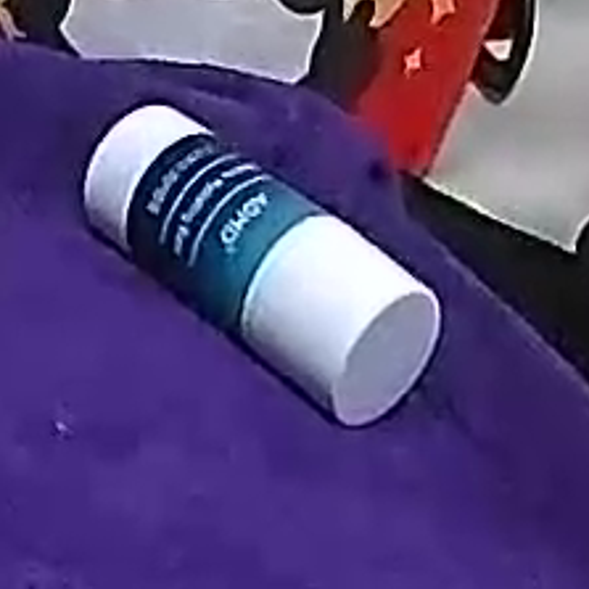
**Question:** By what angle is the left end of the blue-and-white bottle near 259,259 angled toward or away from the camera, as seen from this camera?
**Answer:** 27° away

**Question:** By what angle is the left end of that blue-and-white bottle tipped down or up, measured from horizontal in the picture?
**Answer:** 38° up

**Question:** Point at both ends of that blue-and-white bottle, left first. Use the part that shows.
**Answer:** 97,141 and 414,387

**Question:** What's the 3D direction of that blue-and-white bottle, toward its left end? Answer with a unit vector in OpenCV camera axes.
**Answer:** (-0.72, -0.55, 0.42)

